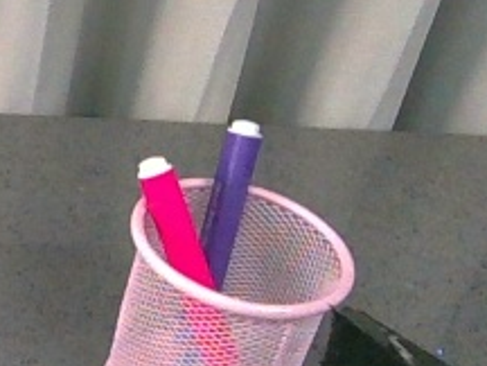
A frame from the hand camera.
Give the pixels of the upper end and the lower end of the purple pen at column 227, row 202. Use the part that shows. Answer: column 246, row 120 and column 208, row 285
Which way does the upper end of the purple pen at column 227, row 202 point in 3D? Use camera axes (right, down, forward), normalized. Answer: (0.20, -0.89, -0.40)
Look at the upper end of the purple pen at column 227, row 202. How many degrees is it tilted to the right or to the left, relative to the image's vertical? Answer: Right by 13 degrees
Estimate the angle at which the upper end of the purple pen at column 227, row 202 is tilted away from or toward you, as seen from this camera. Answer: Toward by 25 degrees
